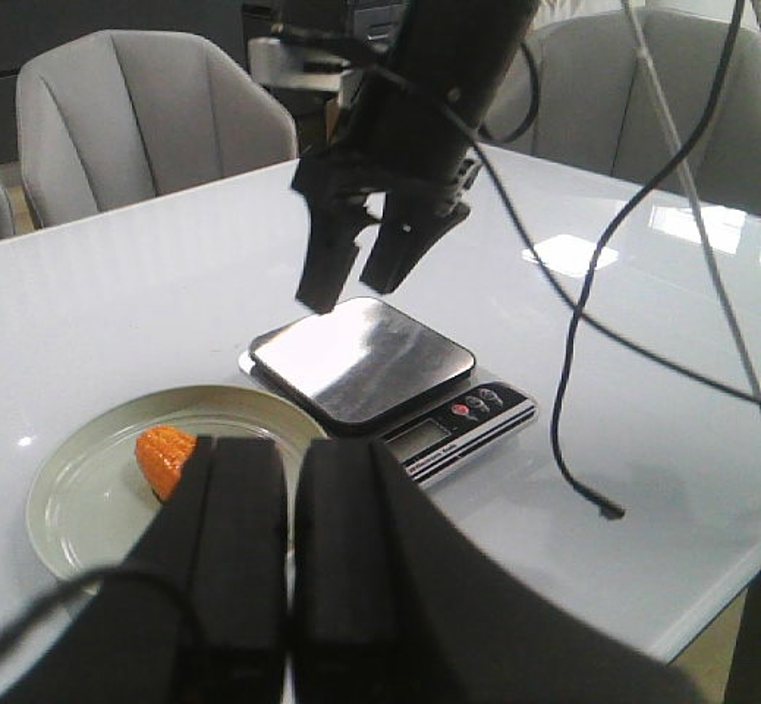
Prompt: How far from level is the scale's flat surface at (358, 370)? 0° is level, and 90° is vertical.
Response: 1 degree.

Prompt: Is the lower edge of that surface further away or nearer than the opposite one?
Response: Nearer.

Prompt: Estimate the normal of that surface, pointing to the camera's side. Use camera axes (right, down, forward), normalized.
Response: x=0.03, y=-0.83, z=-0.55

